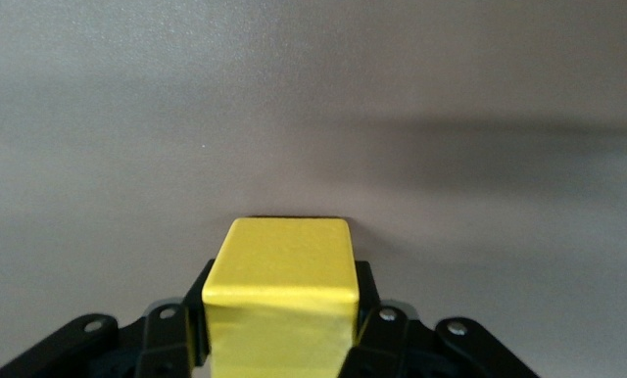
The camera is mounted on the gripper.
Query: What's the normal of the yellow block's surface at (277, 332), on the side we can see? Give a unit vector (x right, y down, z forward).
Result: (-0.03, 0.38, -0.92)
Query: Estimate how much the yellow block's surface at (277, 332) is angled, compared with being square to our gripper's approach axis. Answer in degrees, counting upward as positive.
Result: -9
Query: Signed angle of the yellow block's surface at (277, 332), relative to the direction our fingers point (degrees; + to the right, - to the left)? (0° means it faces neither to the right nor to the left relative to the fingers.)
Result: -2
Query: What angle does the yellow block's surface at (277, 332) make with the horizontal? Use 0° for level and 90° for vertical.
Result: 6°.
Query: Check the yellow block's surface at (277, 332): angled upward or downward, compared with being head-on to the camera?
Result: Down.
